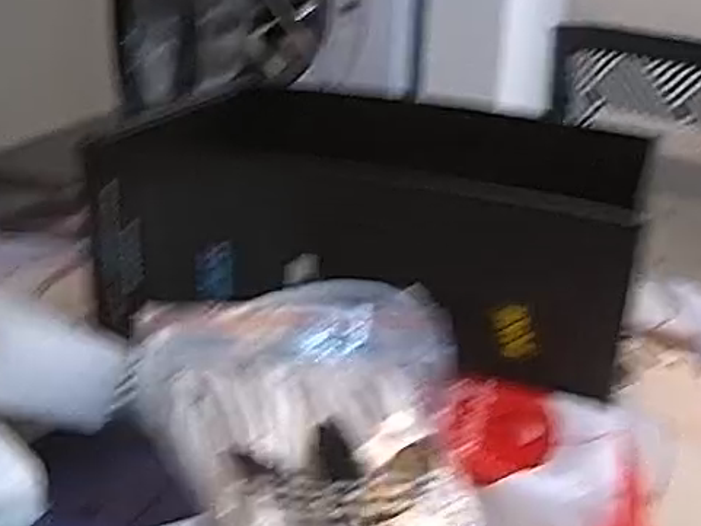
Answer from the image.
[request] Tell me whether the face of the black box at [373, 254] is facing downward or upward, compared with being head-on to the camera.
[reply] down
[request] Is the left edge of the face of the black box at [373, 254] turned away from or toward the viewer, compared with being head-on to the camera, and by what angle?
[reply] away by 20 degrees
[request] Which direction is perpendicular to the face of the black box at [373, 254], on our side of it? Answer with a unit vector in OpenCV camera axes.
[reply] [-0.35, 0.31, -0.88]
